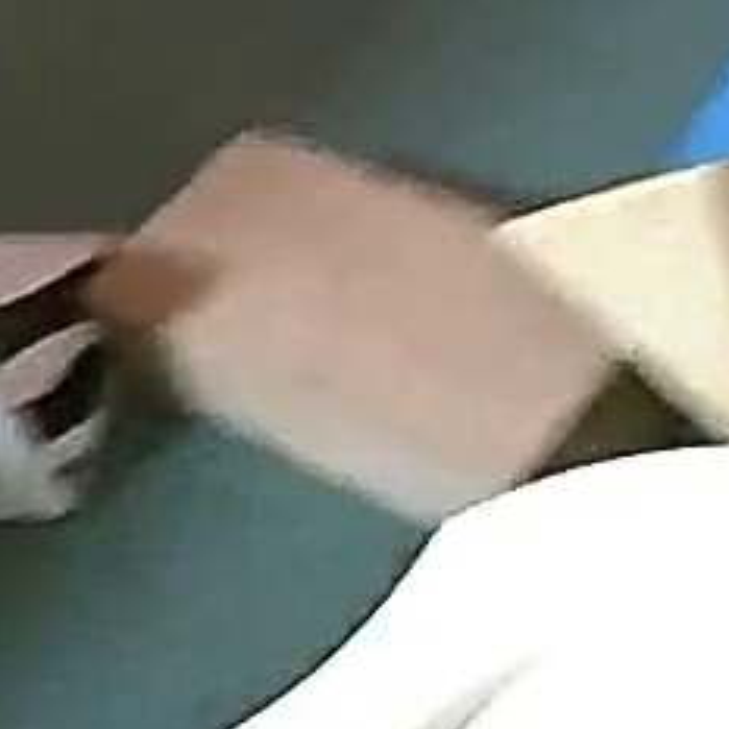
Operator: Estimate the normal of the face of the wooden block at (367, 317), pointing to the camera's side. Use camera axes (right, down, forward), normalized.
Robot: x=-0.29, y=-0.66, z=-0.69
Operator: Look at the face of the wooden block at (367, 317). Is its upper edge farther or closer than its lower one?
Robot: farther
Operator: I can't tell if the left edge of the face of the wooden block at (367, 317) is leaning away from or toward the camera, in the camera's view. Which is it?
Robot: away from the camera
